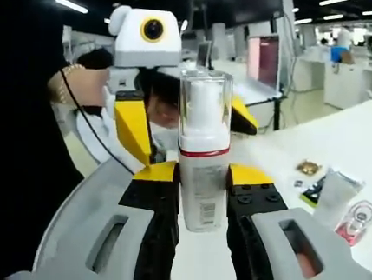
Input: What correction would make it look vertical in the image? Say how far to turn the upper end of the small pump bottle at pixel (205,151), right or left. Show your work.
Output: Ends: upper (206,70); lower (203,231)
Result: turn it left by 1°
